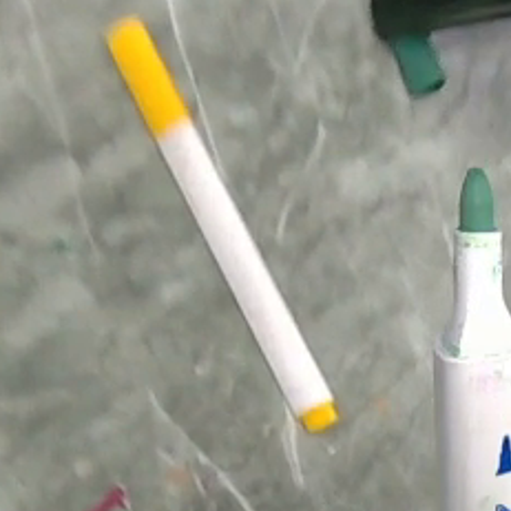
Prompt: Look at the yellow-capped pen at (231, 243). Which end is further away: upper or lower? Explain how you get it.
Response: Ends: lower (327, 428); upper (116, 21)
Axis, upper to lower (right, down, forward): [0.42, 0.88, -0.22]
Result: the upper end

